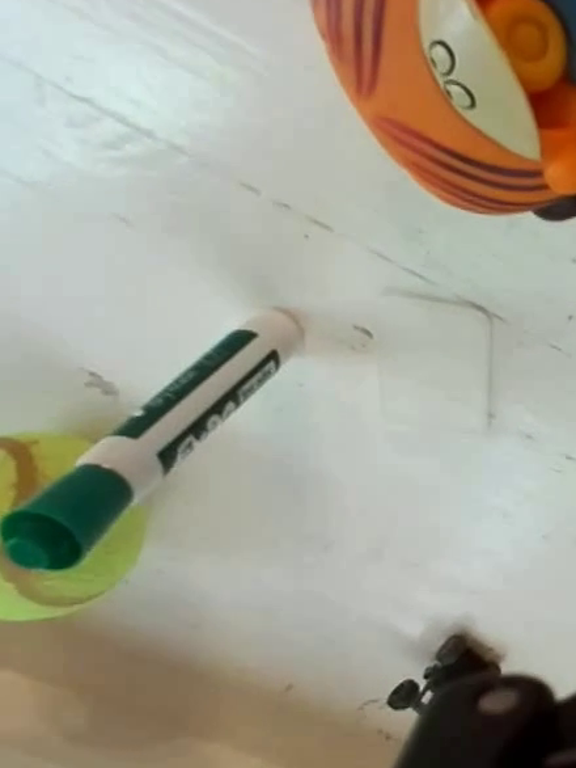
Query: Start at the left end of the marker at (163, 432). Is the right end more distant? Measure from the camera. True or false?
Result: true
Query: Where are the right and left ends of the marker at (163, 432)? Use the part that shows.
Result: (292, 317) and (15, 563)
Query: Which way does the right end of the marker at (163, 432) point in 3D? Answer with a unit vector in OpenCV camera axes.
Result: (0.42, -0.48, 0.77)
